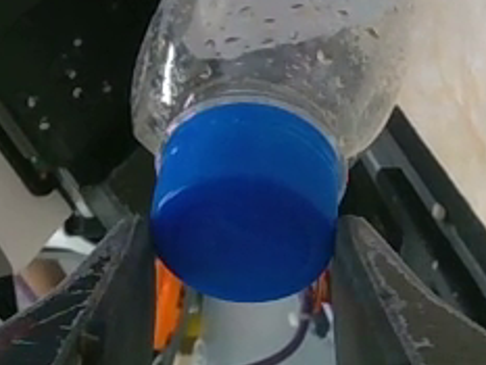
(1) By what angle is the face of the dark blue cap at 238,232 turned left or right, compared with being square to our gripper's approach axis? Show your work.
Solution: Normal (right, down, forward): x=-0.11, y=0.49, z=-0.86
Fingers: x=0.02, y=-0.81, z=0.58
Result: left by 6 degrees
